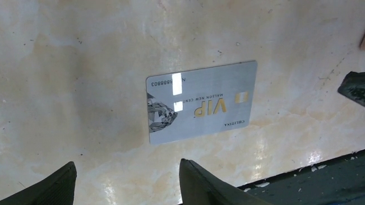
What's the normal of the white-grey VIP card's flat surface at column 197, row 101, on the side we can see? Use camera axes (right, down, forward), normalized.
[0.40, 0.33, -0.85]

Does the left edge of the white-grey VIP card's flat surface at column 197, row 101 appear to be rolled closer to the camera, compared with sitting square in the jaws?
yes

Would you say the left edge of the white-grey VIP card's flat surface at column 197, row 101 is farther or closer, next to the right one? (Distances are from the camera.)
closer

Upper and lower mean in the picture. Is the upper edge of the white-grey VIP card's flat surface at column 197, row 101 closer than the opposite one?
yes

